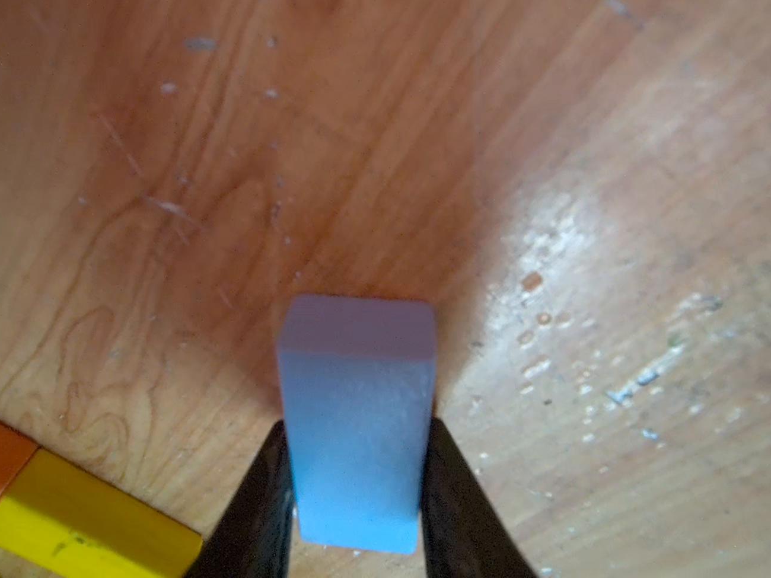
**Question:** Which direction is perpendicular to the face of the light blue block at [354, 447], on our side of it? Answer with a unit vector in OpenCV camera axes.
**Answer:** [-0.06, 0.60, -0.80]

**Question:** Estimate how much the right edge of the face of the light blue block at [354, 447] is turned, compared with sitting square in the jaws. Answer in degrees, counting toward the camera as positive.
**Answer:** 6

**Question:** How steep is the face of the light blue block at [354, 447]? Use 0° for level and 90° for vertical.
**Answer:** 1°

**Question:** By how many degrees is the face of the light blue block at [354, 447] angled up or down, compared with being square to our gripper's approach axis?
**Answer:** 0°

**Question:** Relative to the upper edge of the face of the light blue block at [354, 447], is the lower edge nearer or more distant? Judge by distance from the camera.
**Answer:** more distant

